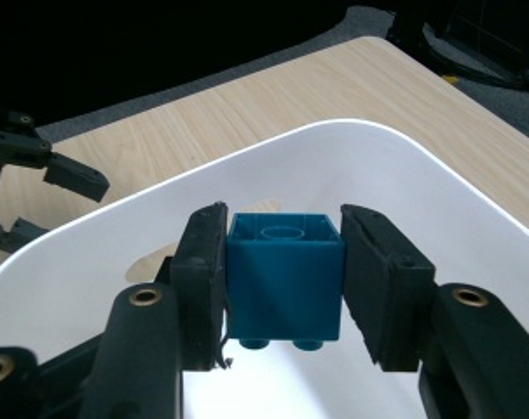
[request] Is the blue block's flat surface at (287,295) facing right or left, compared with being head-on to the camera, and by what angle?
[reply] 5 degrees right.
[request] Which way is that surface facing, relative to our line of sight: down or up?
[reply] Down.
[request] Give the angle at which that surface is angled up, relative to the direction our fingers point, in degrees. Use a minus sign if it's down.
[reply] 7
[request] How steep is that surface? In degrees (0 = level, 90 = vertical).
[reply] 47 degrees.
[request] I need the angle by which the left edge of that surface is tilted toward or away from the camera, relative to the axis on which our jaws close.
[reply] 1 degree away from the camera.
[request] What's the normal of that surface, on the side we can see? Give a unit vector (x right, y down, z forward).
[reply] [0.03, 0.18, -0.98]
